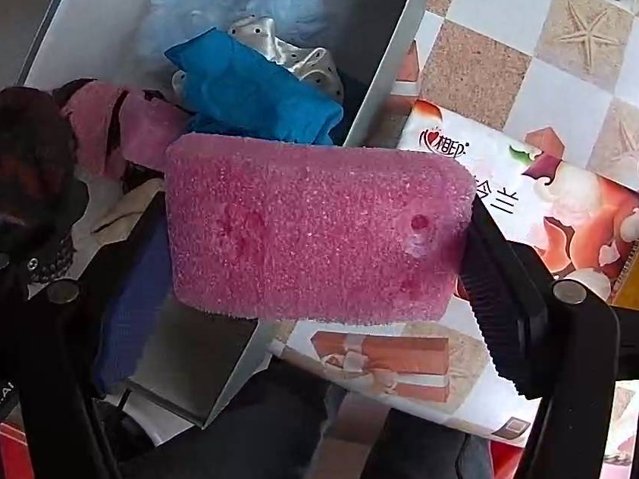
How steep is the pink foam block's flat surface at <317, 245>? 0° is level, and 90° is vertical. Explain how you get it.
Normal (right, down, forward): x=-0.01, y=0.42, z=-0.91
Up: x=-0.19, y=0.19, z=-0.96
Result: 17 degrees
